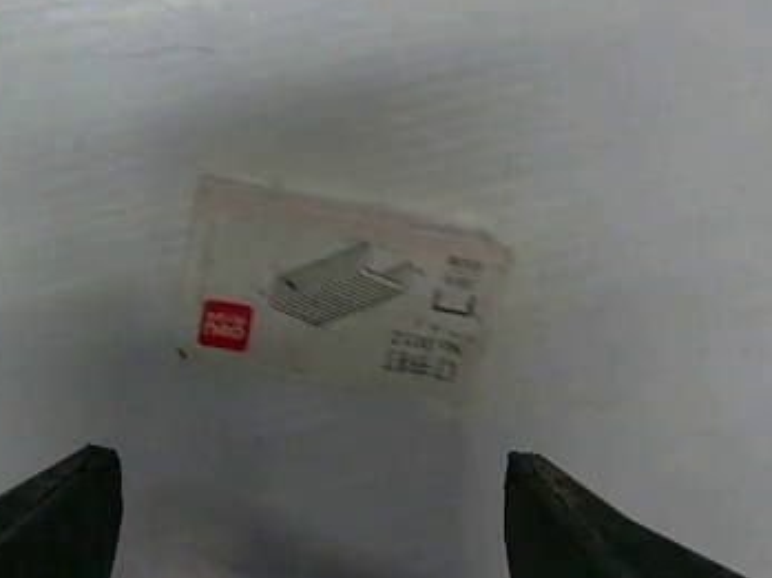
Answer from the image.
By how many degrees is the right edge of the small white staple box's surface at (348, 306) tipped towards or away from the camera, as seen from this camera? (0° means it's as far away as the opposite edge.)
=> Away from the camera by 6°
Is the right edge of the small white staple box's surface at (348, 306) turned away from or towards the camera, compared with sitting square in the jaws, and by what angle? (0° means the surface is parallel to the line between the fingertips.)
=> Away from the camera by 6°
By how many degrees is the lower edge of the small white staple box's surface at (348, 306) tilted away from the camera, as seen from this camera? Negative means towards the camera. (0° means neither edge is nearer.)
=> 18
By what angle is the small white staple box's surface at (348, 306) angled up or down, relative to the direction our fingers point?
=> Up by 28°
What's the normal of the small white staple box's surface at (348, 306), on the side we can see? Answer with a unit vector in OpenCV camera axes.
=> (0.14, 0.29, -0.95)
